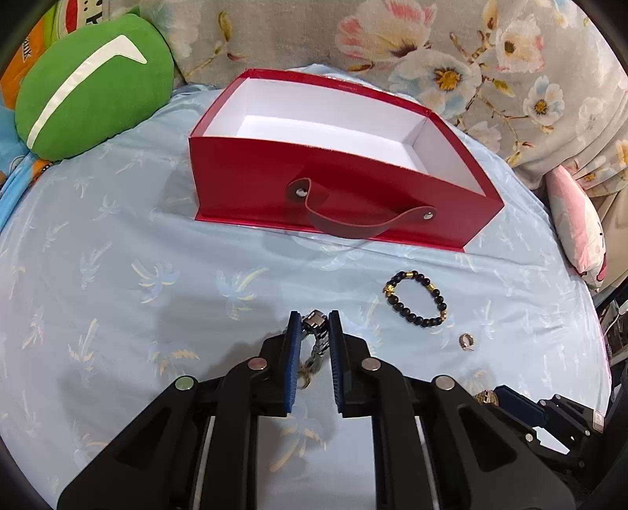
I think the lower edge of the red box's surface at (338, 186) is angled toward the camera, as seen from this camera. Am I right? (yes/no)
No
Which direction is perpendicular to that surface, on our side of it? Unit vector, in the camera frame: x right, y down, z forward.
[0.02, 0.82, -0.56]
